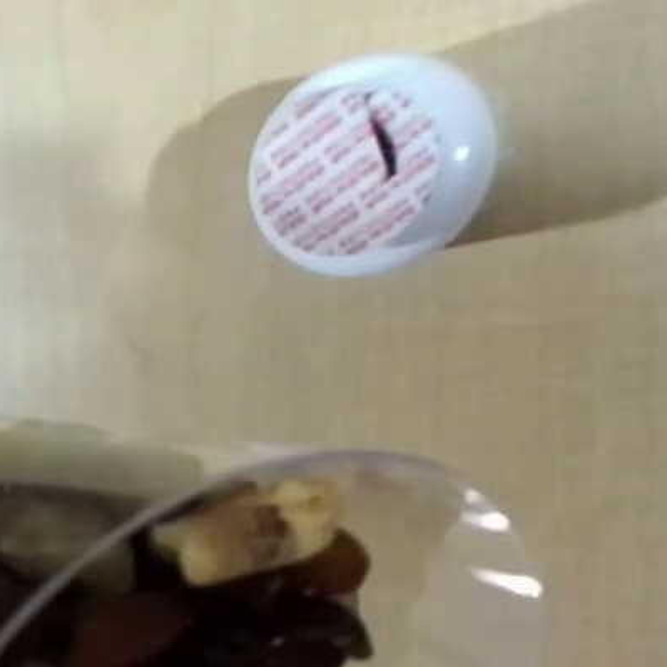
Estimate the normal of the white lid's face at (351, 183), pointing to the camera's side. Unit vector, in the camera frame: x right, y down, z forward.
(-0.25, 0.13, -0.96)

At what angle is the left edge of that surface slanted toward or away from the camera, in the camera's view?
Away from the camera by 14°.

